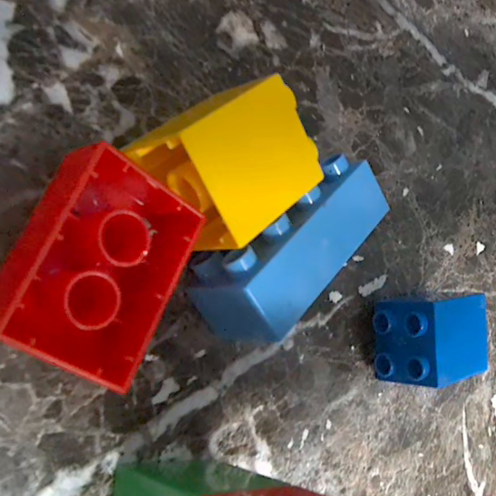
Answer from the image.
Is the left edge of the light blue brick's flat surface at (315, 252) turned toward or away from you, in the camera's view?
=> toward
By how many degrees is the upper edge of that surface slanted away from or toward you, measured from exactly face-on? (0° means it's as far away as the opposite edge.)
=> away by 2°
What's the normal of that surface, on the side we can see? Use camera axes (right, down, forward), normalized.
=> (0.59, -0.04, -0.80)
